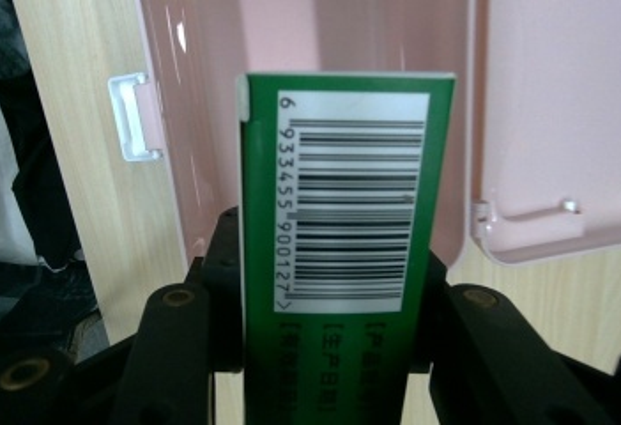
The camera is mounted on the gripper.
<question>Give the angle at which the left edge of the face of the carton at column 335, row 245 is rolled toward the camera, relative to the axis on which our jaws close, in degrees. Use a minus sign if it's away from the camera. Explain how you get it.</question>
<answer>Normal (right, down, forward): [0.13, 0.31, -0.94]
Line between the fingertips: [0.99, 0.01, 0.11]
Result: 2</answer>
